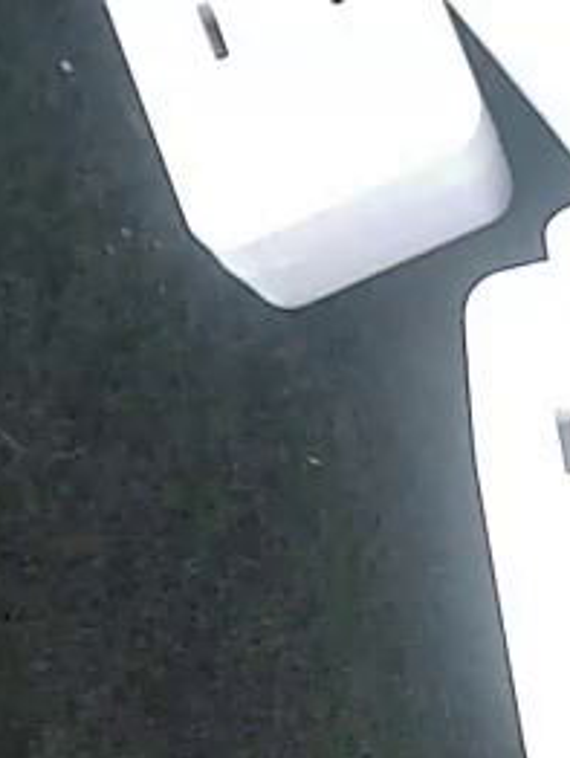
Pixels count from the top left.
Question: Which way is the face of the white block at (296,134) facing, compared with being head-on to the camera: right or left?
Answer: left

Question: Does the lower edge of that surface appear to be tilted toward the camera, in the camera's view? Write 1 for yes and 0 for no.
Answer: 1

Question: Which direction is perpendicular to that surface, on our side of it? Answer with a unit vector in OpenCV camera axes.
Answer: x=-0.38, y=-0.24, z=-0.89

